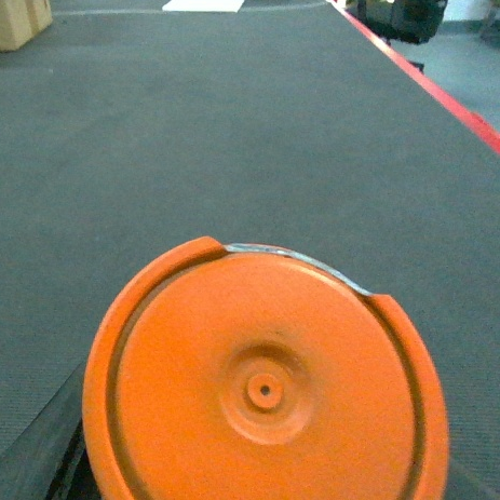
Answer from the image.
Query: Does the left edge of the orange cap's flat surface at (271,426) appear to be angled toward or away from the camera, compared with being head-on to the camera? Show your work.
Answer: Normal (right, down, forward): x=0.20, y=-0.20, z=-0.96
Result: toward the camera
